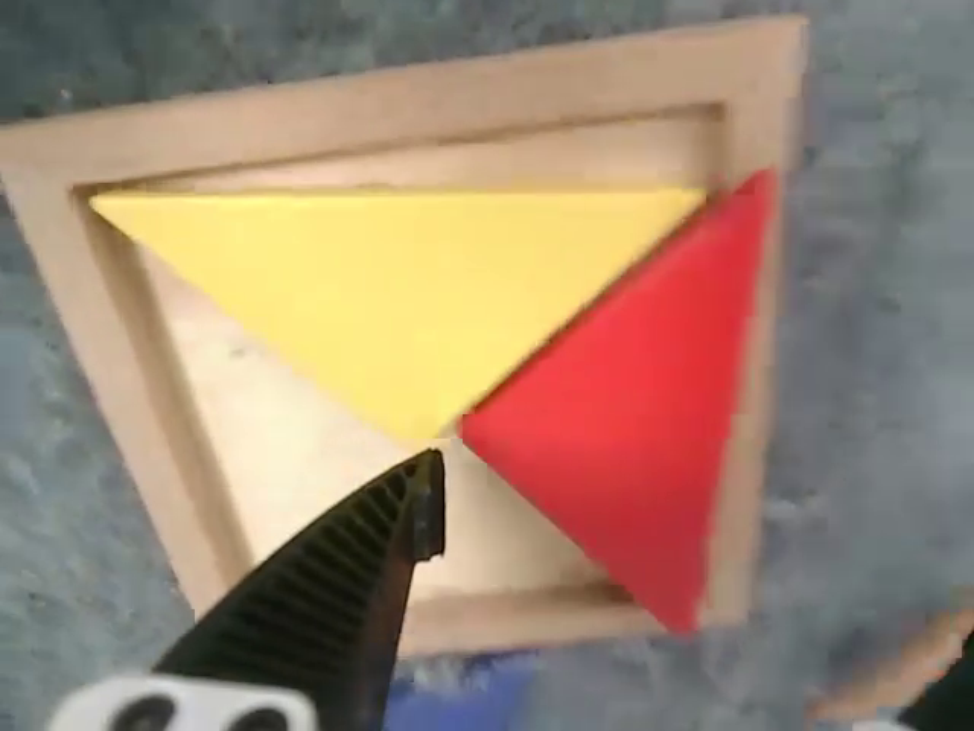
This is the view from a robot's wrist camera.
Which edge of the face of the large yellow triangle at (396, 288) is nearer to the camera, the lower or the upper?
upper
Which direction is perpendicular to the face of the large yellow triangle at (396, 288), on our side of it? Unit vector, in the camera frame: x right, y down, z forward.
(0.03, 0.45, -0.89)
